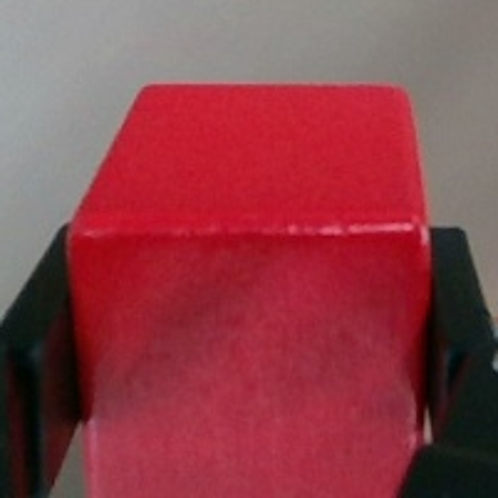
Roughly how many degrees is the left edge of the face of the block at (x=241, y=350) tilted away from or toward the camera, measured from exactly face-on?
Away by 4°

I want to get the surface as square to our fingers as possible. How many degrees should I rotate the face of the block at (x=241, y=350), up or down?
Turn it up by 3°

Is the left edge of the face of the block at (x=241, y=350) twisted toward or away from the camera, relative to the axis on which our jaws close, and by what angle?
Toward by 1°

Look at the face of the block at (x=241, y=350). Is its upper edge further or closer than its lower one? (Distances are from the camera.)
Closer

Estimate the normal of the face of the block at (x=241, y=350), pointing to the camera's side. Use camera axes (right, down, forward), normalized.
[-0.05, 0.47, -0.88]

